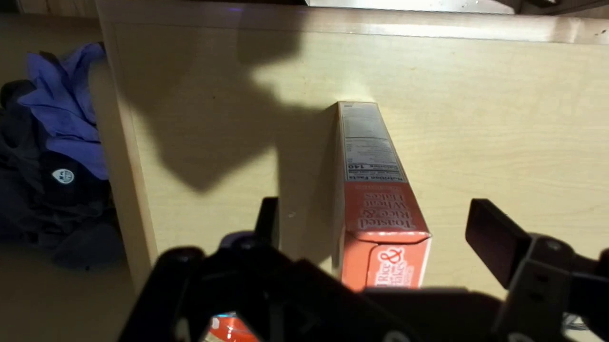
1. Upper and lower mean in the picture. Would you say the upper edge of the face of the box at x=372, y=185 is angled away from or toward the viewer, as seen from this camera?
away
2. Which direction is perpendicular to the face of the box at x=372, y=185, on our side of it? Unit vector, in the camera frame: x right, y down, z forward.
x=-0.01, y=-0.88, z=-0.47
